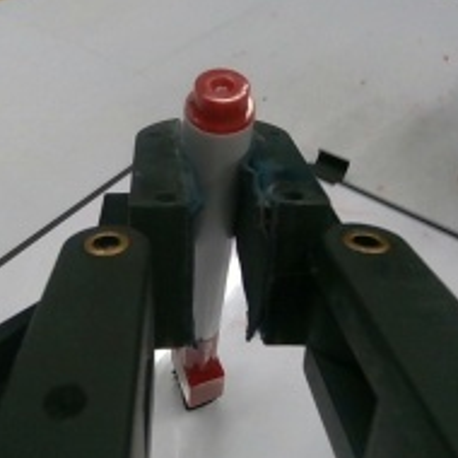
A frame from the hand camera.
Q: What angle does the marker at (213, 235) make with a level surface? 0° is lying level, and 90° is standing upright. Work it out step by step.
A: Ends: upper (225, 70); lower (200, 407)
Axis, lower to upper (right, down, forward): [0.08, -0.78, -0.62]
Up: [0.10, -0.69, -0.71]
Result: 83°.
